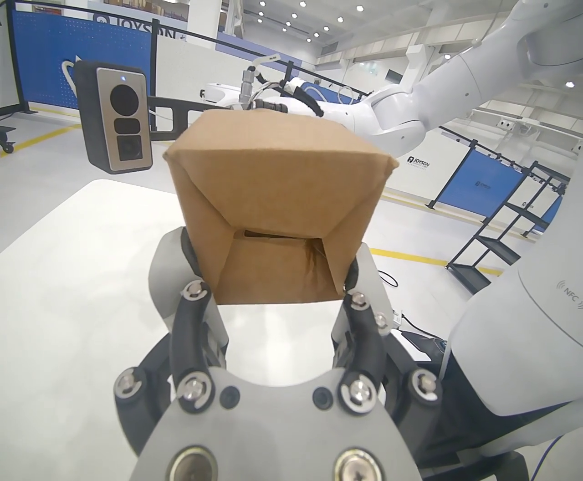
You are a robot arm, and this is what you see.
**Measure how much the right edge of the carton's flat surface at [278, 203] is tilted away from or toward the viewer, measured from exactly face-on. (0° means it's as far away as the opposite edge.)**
3° away

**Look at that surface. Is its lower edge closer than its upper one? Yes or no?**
No

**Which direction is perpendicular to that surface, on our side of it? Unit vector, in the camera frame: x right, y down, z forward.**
[0.10, 0.64, -0.76]

